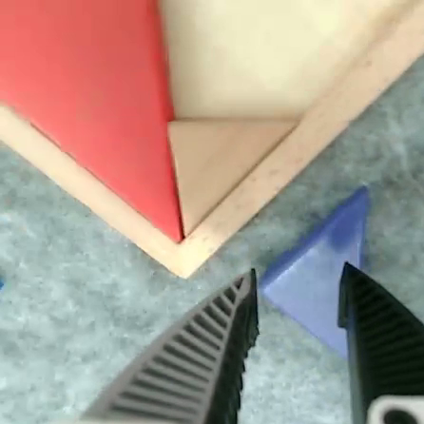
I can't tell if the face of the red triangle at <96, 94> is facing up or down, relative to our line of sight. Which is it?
Down
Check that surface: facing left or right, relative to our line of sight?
Left
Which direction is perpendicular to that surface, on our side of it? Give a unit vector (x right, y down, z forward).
[-0.13, 0.46, -0.88]
